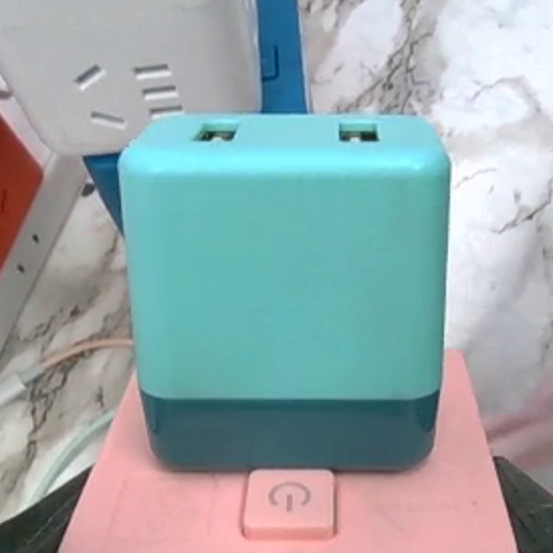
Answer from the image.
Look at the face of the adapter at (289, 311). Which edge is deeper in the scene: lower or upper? The lower edge
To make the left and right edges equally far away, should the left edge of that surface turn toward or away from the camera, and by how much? Turn it toward the camera by 2°
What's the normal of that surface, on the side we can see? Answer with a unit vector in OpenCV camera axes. x=-0.05, y=0.37, z=-0.93
